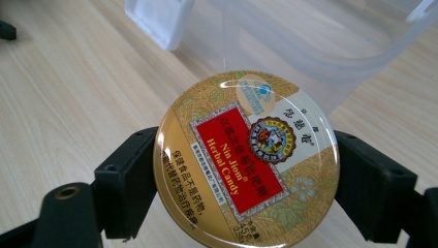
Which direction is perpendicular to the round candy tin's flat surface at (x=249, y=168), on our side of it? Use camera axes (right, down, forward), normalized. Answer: (-0.02, -0.28, -0.96)
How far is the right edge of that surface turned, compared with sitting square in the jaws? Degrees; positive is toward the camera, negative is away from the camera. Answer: 2
